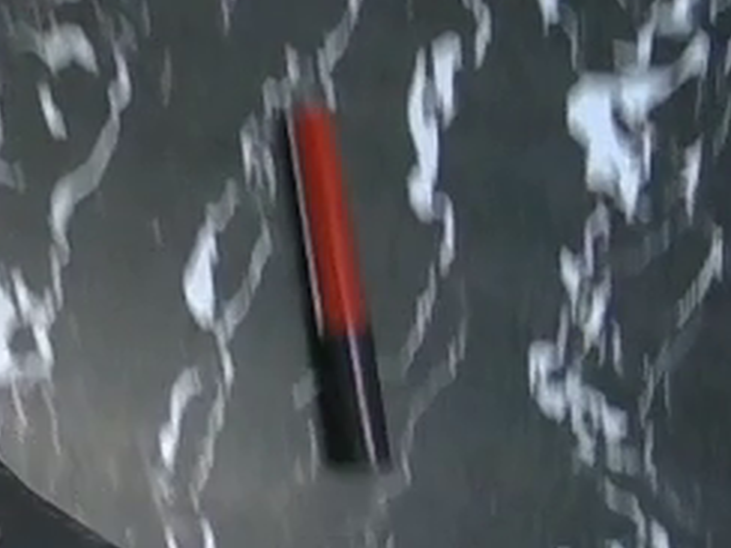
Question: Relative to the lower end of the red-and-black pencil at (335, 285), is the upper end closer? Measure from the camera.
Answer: No.

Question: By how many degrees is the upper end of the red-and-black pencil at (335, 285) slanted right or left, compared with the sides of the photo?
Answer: 8 degrees left.

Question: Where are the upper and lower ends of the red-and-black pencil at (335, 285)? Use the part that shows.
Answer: (309, 104) and (361, 469)

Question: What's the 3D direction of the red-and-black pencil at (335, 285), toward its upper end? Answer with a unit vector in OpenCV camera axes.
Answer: x=-0.13, y=-0.98, z=0.14

